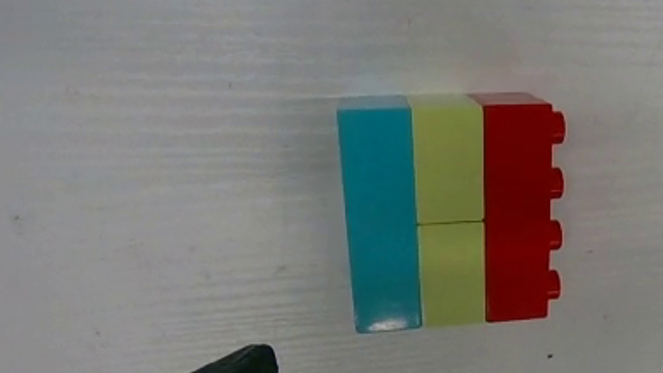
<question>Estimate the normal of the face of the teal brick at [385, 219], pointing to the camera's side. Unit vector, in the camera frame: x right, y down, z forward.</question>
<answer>(-0.04, 0.22, -0.97)</answer>
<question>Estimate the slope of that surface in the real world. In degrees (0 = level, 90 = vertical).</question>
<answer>0 degrees</answer>
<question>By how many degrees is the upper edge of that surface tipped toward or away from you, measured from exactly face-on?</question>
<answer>16 degrees toward me</answer>
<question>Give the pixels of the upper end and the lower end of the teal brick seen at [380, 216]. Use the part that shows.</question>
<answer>[369, 98] and [391, 330]</answer>
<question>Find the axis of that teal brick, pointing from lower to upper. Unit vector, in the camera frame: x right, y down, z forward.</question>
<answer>(-0.10, -0.97, -0.22)</answer>
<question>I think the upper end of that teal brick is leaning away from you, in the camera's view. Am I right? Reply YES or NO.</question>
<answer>NO</answer>
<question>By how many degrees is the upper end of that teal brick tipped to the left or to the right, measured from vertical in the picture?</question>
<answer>5 degrees to the left</answer>
